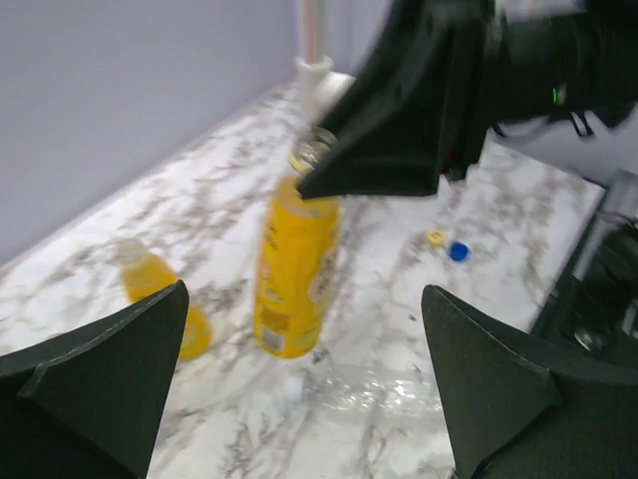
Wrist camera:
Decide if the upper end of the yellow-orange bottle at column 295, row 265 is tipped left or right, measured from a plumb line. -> Right
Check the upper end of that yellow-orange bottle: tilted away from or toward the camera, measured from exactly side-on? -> Toward
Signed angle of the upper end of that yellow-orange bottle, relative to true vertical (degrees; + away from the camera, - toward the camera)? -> 13
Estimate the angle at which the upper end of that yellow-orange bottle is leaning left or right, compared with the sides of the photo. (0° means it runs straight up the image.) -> 7 degrees right
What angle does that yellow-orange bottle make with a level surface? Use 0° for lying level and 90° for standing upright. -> 73 degrees
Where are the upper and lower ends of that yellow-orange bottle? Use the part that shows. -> column 306, row 174 and column 284, row 357
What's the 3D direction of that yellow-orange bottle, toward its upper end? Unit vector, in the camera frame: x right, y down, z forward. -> x=0.13, y=-0.79, z=-0.60
